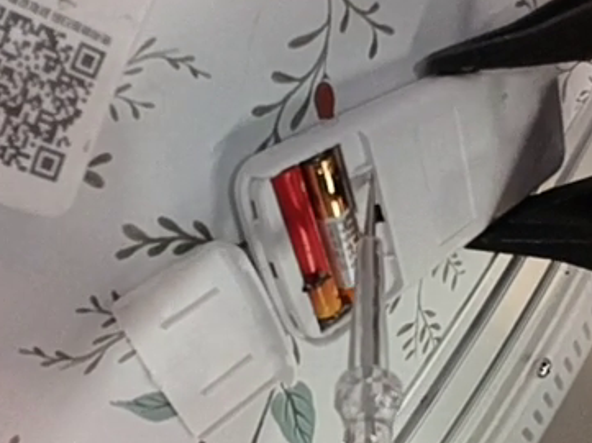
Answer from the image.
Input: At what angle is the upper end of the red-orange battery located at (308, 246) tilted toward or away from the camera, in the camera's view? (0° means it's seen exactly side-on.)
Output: 26 degrees toward
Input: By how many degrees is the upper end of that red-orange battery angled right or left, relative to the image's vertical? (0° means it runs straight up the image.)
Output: 17 degrees left
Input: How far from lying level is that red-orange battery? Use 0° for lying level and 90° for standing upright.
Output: 1 degree
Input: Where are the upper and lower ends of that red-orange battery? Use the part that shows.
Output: (285, 170) and (332, 321)
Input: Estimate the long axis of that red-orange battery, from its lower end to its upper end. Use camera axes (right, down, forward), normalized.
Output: (-0.28, -0.88, -0.38)
